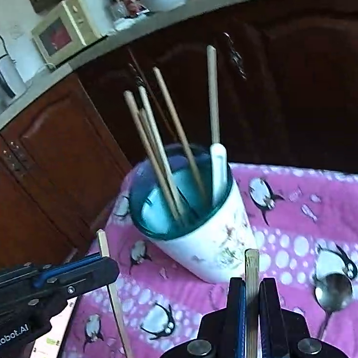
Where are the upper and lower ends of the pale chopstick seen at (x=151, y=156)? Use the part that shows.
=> (x=126, y=91) and (x=178, y=220)
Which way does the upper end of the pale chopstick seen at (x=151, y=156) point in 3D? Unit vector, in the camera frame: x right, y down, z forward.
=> [-0.38, -0.92, -0.07]
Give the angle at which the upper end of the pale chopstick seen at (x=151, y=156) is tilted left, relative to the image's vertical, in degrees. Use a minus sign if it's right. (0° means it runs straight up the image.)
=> 22
